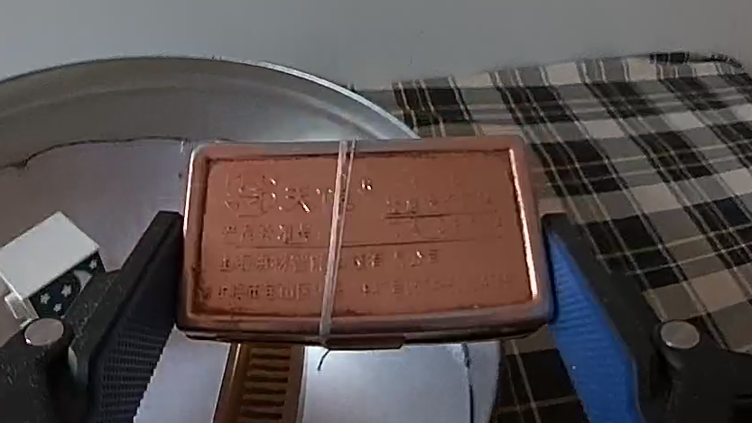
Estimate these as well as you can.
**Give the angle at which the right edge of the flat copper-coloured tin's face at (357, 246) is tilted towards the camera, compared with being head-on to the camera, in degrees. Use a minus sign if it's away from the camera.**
3

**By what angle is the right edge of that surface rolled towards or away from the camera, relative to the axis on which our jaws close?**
towards by 3°

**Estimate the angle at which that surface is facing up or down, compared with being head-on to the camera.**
up by 19°

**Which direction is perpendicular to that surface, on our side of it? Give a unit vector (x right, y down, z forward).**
(-0.02, -0.38, -0.92)

